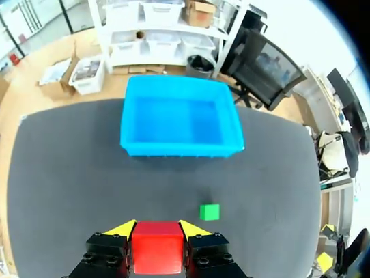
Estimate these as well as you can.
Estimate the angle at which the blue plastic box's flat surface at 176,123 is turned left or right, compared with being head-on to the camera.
right by 11°
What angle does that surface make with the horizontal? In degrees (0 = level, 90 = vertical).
2°
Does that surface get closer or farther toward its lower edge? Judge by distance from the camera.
closer
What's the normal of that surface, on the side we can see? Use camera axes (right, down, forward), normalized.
x=0.22, y=-0.37, z=-0.90
